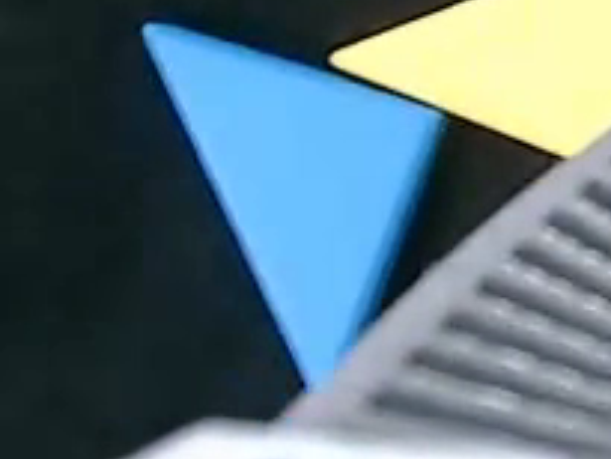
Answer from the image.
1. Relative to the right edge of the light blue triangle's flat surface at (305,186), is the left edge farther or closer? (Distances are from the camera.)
farther
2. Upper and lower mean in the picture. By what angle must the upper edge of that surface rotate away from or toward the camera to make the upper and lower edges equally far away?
turn it 6° away from the camera
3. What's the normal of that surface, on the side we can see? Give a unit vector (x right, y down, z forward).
[-0.26, 0.13, -0.96]
